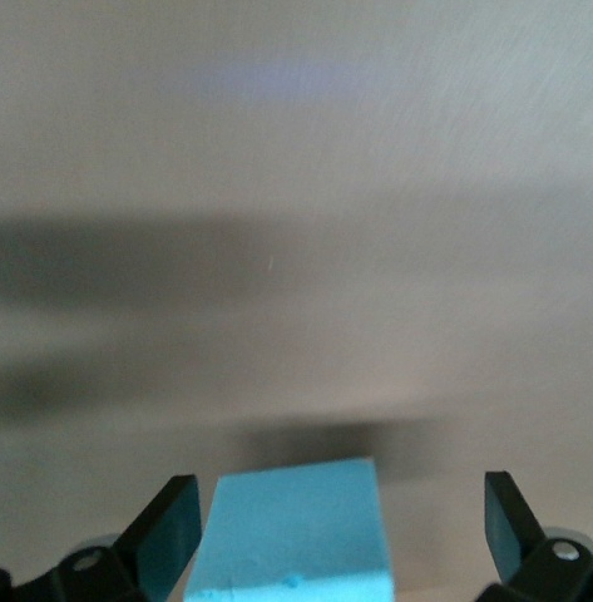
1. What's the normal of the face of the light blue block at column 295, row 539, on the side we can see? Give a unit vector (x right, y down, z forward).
x=-0.05, y=-0.97, z=-0.22
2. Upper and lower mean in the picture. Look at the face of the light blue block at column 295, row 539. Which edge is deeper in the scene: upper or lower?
the upper edge
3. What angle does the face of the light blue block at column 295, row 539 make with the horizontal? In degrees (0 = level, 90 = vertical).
87°
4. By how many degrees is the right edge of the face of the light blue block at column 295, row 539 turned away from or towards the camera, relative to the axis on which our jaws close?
0°
